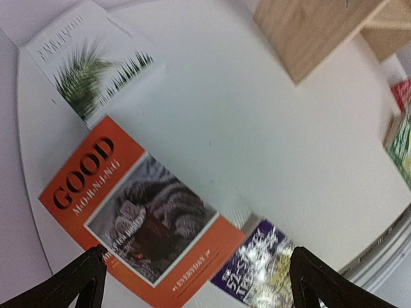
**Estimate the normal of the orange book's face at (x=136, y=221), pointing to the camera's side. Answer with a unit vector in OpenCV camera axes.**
(0.12, -0.18, -0.98)

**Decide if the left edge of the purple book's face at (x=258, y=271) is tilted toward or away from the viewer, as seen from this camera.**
Toward

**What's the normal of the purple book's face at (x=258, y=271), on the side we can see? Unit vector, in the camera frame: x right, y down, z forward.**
(0.11, -0.21, -0.97)

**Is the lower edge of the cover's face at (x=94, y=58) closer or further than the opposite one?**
Closer

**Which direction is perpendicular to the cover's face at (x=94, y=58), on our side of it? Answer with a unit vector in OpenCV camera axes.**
(0.13, -0.19, -0.97)

